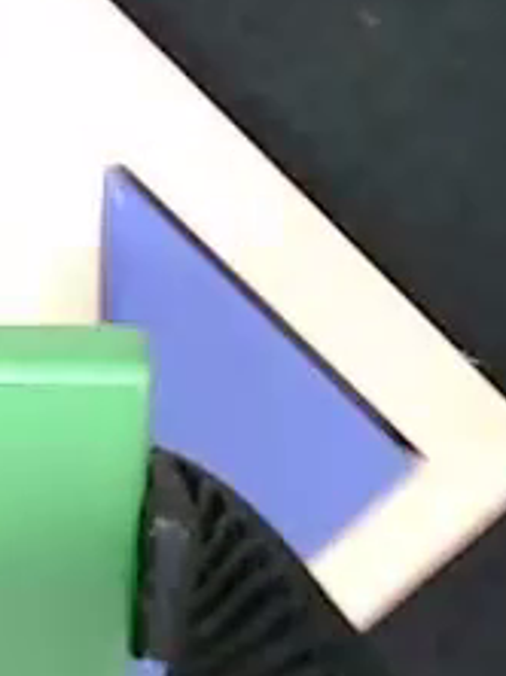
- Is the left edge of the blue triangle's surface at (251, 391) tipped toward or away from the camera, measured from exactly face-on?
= toward
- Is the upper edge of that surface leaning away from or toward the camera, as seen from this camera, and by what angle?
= 22° toward
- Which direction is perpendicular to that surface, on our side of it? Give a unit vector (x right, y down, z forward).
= (0.19, 0.34, -0.92)
